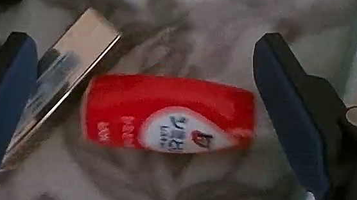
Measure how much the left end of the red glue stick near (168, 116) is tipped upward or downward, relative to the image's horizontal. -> 3° upward
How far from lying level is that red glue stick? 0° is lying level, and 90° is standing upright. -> 3°
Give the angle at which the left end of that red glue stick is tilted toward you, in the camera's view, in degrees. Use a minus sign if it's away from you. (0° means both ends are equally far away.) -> -3
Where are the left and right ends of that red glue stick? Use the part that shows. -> (81, 109) and (255, 118)
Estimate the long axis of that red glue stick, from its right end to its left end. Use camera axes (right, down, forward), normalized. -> x=-1.00, y=-0.05, z=0.03
